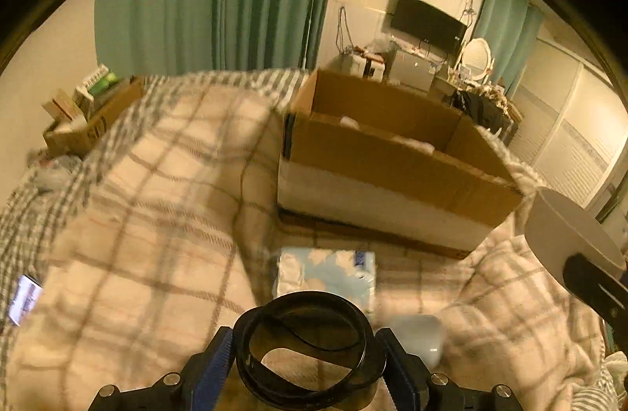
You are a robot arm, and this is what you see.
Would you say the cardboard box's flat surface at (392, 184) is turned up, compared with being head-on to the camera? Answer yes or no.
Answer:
No.
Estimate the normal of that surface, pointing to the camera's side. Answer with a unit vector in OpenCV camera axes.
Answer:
(-0.11, 0.65, -0.75)
